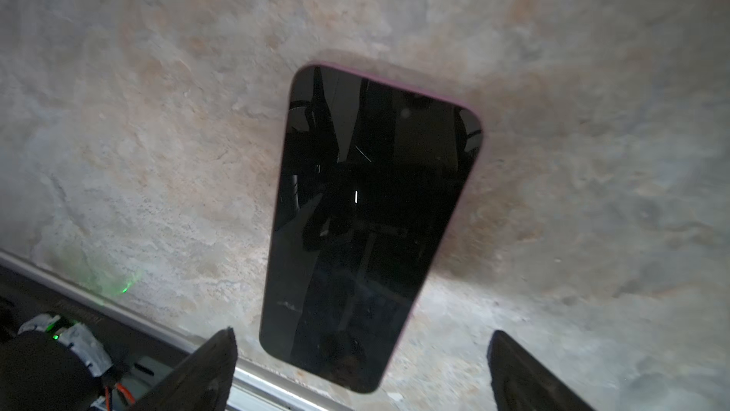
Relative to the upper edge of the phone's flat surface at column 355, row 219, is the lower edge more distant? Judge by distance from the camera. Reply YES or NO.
YES

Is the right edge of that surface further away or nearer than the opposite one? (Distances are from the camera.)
nearer

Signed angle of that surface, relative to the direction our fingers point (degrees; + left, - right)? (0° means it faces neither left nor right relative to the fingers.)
13

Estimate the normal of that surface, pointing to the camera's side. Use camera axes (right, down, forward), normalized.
(-0.17, 0.36, -0.92)

